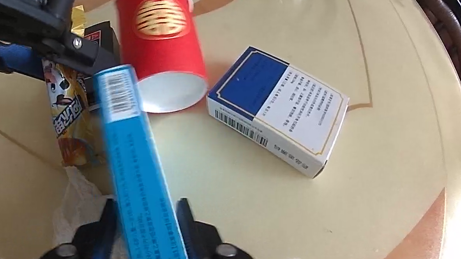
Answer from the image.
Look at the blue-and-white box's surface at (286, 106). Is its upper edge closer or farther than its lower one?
farther
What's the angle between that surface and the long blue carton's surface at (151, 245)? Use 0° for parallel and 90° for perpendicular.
6°
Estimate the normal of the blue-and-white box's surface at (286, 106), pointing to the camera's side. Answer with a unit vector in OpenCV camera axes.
[0.03, -0.51, -0.86]
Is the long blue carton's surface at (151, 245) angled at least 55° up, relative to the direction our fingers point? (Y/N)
N
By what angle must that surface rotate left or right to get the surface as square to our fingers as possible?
turn it 13° right
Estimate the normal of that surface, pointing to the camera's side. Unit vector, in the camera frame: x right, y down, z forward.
[0.14, -0.51, -0.85]
